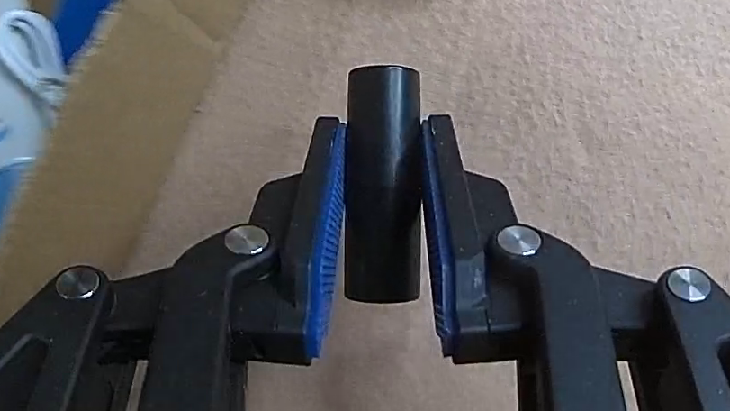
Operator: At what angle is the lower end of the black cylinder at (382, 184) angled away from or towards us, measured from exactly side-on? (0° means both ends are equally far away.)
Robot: away from us by 4 degrees
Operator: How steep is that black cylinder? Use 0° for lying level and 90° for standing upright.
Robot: 9 degrees
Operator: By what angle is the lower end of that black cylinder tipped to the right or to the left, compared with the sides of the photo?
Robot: to the left by 2 degrees
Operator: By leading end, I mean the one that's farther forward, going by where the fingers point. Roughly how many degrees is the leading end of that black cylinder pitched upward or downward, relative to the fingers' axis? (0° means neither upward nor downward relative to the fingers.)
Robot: upward by 59 degrees
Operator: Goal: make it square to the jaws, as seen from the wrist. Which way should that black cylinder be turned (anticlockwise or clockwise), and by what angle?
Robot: turn it anticlockwise by 2 degrees
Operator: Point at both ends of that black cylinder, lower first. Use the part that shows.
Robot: (377, 302) and (387, 65)
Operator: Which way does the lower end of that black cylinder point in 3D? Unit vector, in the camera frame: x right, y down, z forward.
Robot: [-0.04, 0.99, 0.10]
